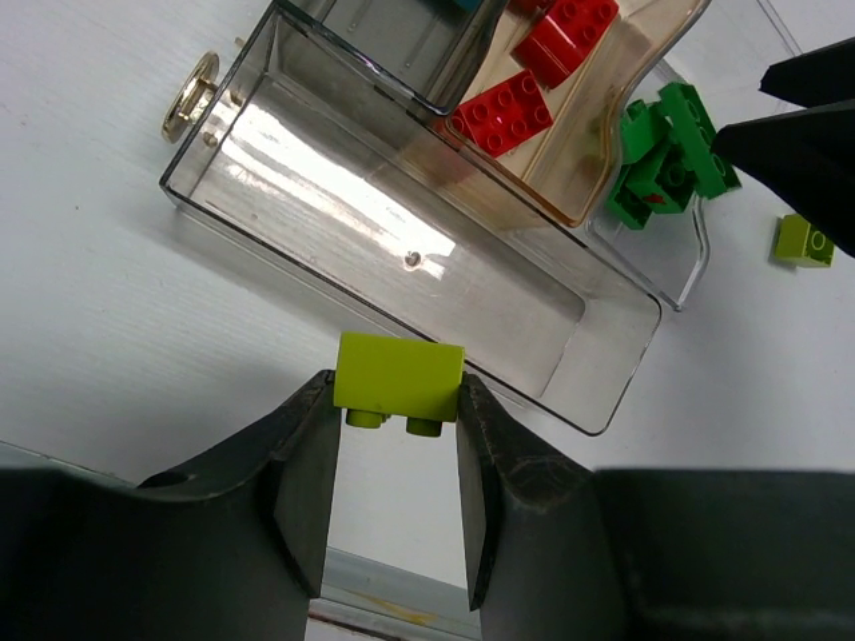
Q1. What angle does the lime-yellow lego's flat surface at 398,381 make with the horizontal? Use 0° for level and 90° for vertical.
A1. 22 degrees

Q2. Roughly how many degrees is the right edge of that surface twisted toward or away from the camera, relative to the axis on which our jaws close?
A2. 0 degrees

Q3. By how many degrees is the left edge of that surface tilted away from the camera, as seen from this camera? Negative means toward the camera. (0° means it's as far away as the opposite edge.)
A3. 3

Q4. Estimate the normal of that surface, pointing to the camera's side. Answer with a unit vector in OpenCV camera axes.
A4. (0.01, -0.06, -1.00)

